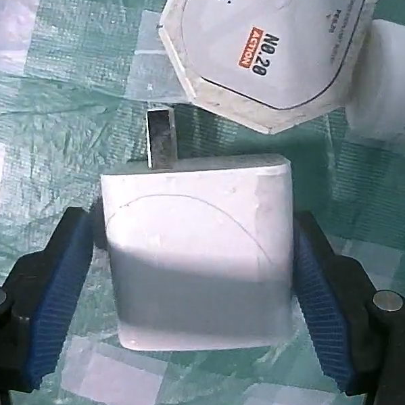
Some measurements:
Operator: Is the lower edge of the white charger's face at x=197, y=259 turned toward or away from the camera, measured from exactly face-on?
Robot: Away from the camera.
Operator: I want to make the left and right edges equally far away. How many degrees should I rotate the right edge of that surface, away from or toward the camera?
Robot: Turn it 3° away from the camera.
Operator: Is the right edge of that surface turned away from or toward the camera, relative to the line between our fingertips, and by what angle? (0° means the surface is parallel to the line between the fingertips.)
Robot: 4° toward the camera.
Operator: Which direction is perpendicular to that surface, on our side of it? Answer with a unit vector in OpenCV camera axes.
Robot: (-0.03, 0.22, -0.98)
